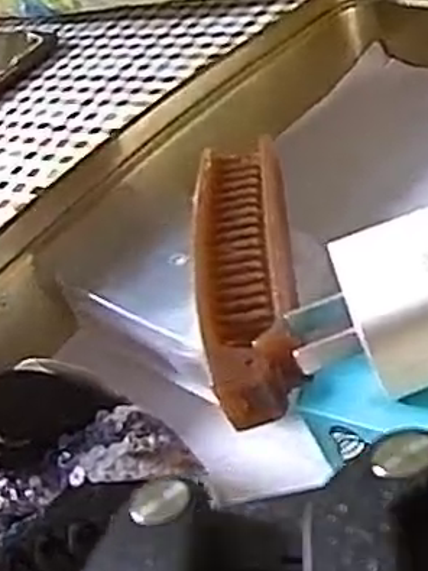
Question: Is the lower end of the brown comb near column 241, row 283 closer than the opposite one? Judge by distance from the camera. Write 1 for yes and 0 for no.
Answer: 1

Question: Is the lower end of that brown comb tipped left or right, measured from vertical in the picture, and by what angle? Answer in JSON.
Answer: {"direction": "right", "degrees": 4}

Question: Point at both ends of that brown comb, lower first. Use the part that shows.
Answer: column 257, row 427 and column 237, row 138

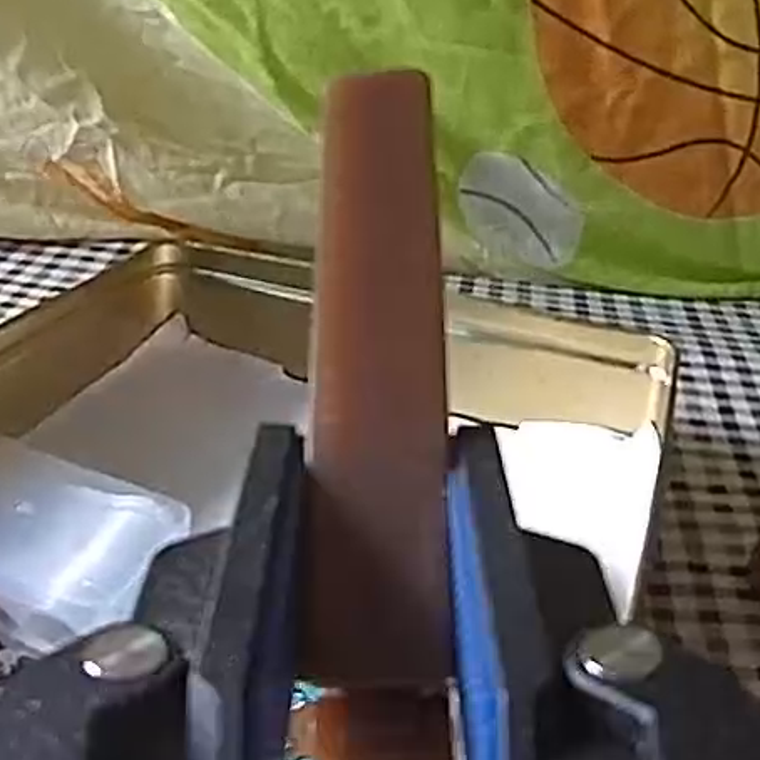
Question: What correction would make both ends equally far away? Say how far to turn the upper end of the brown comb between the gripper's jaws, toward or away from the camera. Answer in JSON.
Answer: {"turn": "toward", "degrees": 33}

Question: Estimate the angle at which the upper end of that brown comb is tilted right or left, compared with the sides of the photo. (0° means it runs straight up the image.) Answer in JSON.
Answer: {"direction": "right", "degrees": 1}

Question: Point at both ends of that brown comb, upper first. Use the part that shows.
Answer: column 380, row 70 and column 372, row 687

